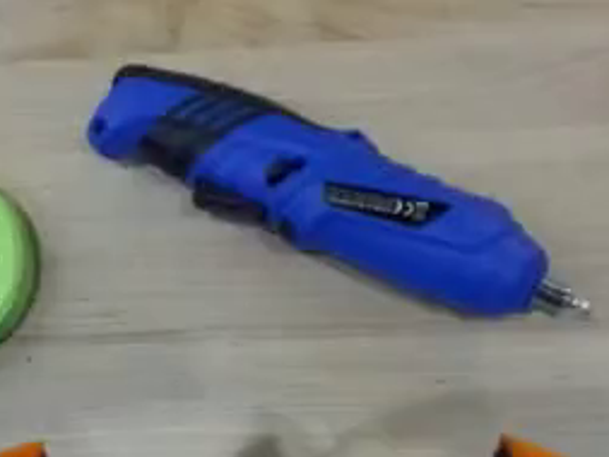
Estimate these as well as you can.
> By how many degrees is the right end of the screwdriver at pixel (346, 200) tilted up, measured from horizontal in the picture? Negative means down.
-26
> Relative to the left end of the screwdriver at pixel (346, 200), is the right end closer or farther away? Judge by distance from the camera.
Closer
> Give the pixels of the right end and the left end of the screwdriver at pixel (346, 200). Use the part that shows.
(585, 316) and (104, 83)
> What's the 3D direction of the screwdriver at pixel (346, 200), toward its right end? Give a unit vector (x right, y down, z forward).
[0.88, 0.43, -0.19]
